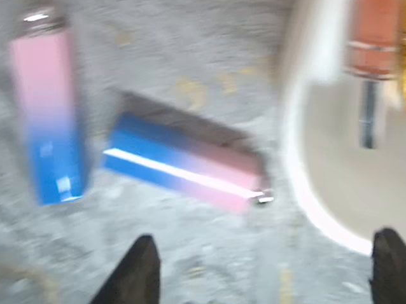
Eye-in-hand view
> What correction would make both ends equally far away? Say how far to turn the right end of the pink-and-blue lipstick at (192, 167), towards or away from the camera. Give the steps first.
Ends: right (273, 194); left (109, 140)
Axis, left to right (right, down, forward): (0.94, 0.30, 0.18)
Result: Turn it towards the camera by 10°.
